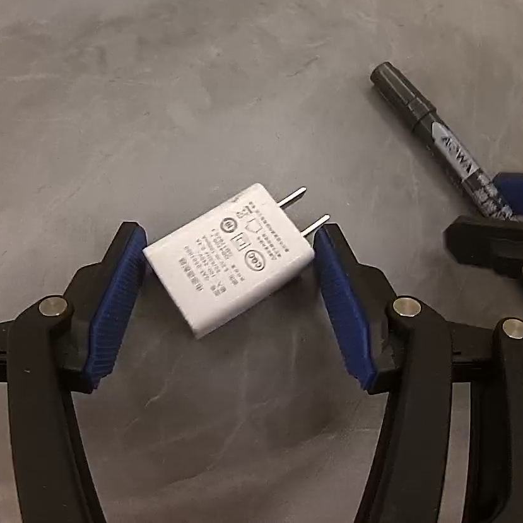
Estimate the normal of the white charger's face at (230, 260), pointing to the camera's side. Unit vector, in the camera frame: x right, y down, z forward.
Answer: (0.13, -0.27, -0.96)
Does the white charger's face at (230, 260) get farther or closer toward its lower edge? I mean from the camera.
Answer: closer
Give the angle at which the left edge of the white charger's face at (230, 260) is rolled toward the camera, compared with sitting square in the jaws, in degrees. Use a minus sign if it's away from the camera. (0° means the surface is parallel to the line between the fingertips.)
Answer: 2
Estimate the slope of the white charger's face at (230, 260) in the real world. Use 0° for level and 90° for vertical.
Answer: 2 deg
